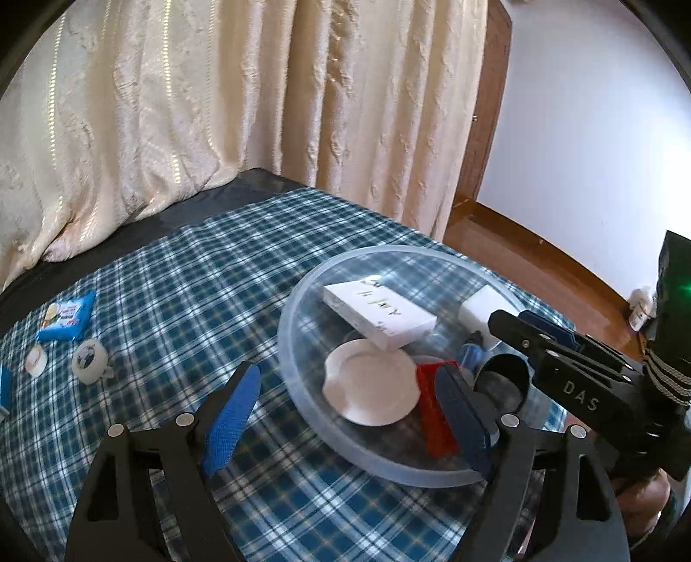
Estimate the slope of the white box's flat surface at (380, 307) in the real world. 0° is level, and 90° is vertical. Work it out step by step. Normal (right, down, forward): x=0.14, y=-0.91, z=-0.39
Up: x=0.09, y=-0.76, z=-0.64
Result: 17 degrees
